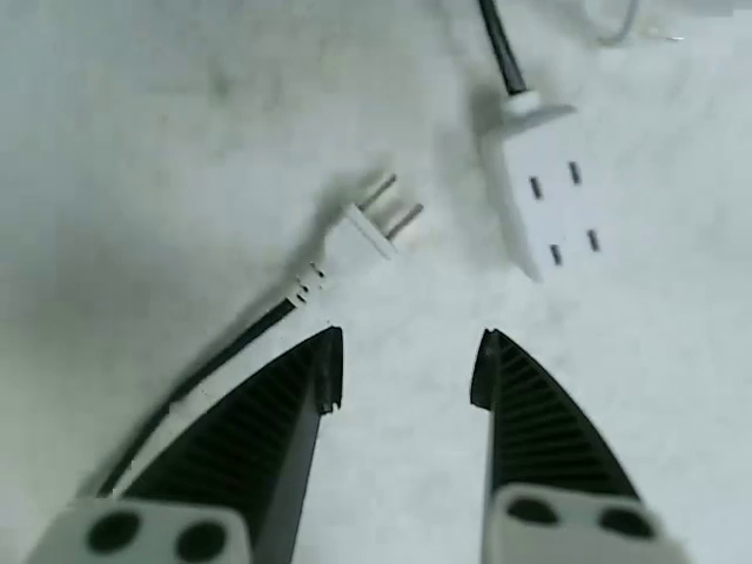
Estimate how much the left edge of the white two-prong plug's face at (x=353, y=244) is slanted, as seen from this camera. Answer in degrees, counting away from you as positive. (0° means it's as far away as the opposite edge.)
3
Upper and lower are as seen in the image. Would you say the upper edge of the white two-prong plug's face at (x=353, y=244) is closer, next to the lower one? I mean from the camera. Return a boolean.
true
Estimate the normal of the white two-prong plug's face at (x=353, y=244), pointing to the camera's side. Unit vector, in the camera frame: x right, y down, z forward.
[0.00, 0.30, -0.95]
